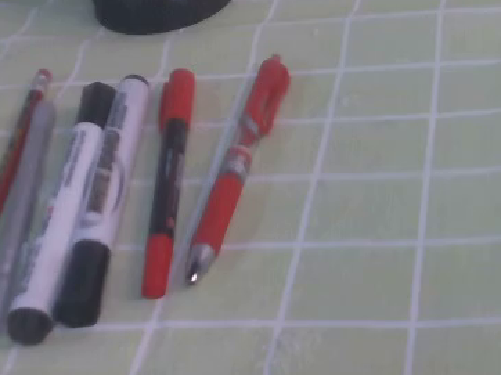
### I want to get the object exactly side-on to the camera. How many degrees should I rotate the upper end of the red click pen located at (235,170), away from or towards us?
turn it towards us by 45°

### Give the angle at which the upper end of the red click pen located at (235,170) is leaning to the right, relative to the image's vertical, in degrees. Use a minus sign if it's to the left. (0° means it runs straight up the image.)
22

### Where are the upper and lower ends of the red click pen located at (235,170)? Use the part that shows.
(281,57) and (188,284)

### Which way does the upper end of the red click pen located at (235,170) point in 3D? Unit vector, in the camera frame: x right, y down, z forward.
[0.26, -0.68, 0.68]

